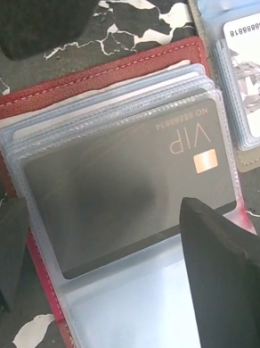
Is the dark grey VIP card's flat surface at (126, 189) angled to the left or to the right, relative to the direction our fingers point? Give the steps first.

Normal (right, down, forward): x=0.32, y=0.17, z=-0.93
Fingers: x=-0.05, y=-0.80, z=0.60
Result: to the right

